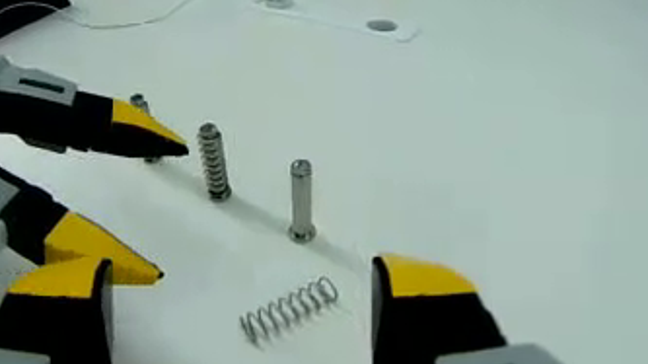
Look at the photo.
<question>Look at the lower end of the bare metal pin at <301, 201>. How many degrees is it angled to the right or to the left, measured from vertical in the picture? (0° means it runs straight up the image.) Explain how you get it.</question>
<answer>Ends: lower <302, 242>; upper <300, 160>
Result: 2 deg to the right.</answer>
